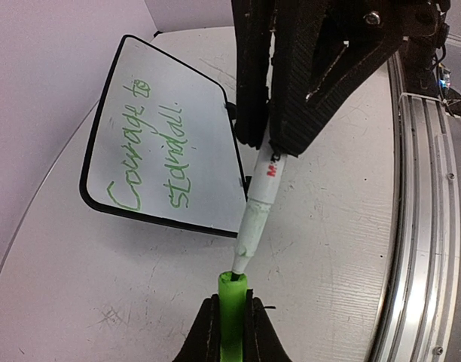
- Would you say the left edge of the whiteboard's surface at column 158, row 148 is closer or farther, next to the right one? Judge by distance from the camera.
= Closer
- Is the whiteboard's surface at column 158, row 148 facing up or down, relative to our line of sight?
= Up
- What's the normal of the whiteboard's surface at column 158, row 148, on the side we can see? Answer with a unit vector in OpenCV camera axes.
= x=0.68, y=-0.47, z=-0.57
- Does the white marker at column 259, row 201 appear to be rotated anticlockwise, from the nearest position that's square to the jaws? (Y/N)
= N
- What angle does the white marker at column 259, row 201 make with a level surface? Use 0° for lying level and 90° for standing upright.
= 35°
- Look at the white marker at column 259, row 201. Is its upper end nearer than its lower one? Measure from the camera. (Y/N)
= Y
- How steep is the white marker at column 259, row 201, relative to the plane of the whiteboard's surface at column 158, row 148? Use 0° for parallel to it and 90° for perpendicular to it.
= 45°
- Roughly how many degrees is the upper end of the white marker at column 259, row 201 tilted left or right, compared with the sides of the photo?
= 15° right
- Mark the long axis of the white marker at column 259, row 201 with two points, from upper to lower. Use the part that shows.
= column 278, row 128 and column 238, row 274
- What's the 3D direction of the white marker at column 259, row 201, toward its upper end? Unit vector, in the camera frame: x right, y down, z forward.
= x=0.23, y=-0.96, z=-0.18
